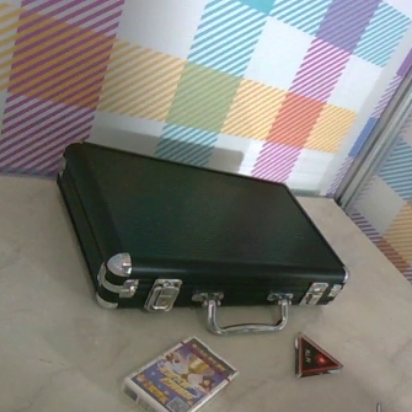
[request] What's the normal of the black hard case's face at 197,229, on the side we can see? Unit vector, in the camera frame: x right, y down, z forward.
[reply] (0.37, -0.79, -0.49)
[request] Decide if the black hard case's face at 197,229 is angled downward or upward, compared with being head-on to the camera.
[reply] Upward.
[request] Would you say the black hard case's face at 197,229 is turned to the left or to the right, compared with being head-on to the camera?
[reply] To the right.
